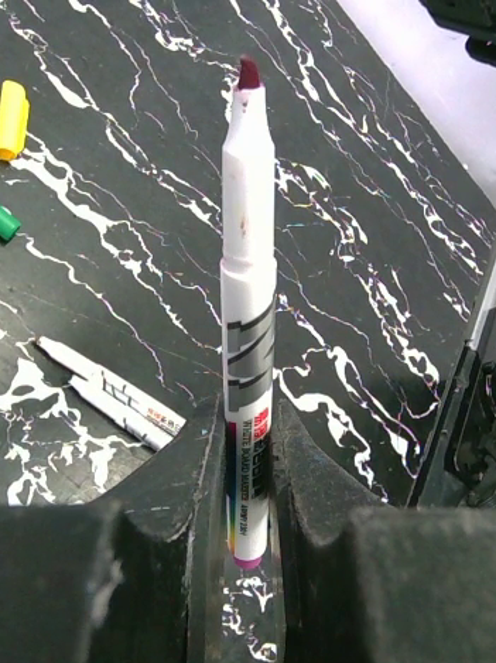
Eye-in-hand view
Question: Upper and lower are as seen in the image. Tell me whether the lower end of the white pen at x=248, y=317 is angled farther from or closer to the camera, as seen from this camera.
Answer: farther

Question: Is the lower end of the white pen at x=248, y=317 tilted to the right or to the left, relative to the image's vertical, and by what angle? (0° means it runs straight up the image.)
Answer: 0°

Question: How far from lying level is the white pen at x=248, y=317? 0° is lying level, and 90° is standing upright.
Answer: 43°

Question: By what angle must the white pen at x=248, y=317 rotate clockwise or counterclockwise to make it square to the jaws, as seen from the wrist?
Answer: 0°

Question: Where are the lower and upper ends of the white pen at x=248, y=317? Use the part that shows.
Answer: x=249, y=568 and x=247, y=57

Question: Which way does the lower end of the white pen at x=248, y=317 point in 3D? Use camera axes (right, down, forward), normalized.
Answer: (0.00, 0.82, 0.57)

